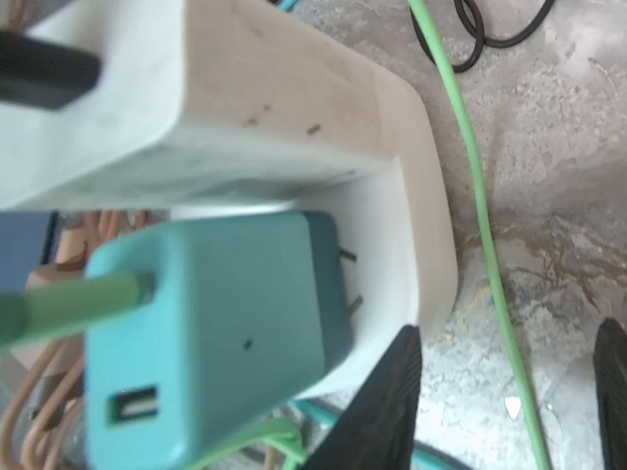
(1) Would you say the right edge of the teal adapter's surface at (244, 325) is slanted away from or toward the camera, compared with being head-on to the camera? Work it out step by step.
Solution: Normal (right, down, forward): [0.71, -0.18, -0.68]
Result: Away.
